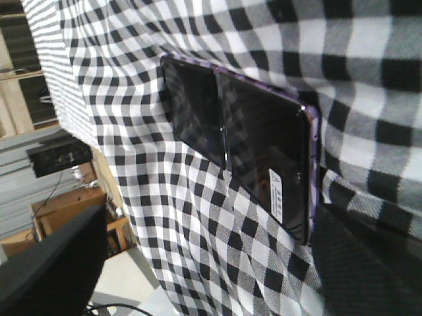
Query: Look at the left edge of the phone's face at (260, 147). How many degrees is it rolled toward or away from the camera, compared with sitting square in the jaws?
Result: 62° away
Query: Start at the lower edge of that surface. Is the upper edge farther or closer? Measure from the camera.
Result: closer
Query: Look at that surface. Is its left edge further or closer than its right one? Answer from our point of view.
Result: further
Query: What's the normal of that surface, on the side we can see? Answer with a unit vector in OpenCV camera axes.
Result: (-0.88, 0.29, -0.37)
